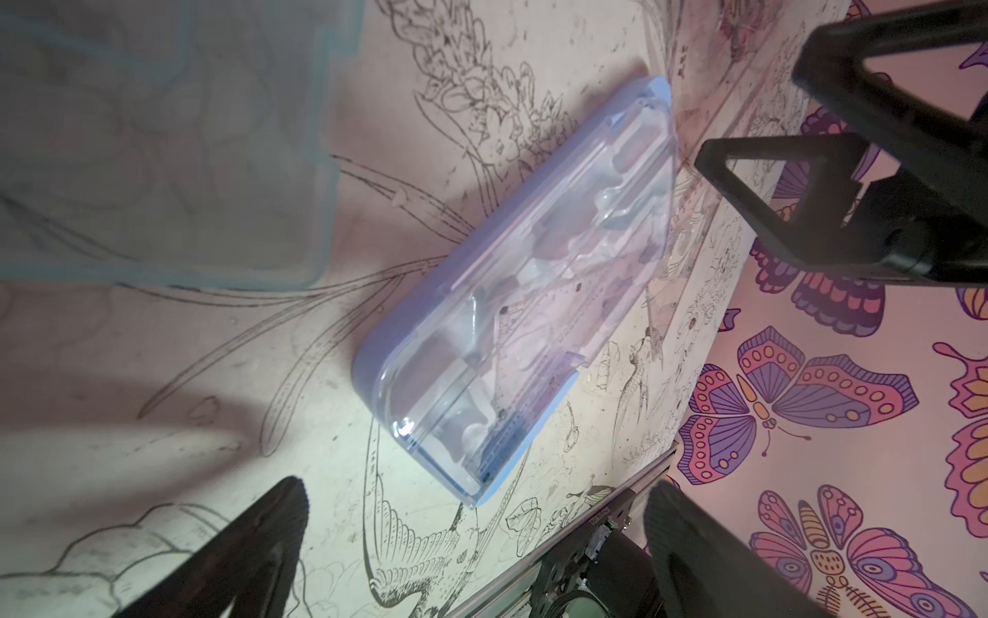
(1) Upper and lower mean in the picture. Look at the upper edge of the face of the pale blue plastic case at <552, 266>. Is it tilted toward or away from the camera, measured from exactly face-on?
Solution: toward
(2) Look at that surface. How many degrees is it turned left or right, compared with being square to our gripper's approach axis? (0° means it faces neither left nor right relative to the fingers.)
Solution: 36° right
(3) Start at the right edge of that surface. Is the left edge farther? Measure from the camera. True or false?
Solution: false
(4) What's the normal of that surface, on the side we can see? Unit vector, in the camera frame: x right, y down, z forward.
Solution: (0.62, 0.34, -0.71)
